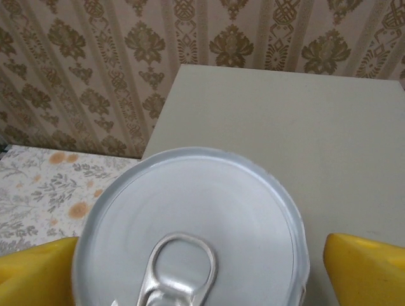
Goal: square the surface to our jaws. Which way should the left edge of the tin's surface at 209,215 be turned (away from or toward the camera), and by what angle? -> Turn it 1 degree toward the camera
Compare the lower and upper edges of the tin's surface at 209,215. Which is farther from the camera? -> The upper edge
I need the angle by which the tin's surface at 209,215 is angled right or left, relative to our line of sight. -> 1 degree left
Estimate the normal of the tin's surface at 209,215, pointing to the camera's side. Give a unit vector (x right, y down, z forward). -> [-0.04, -0.63, -0.77]
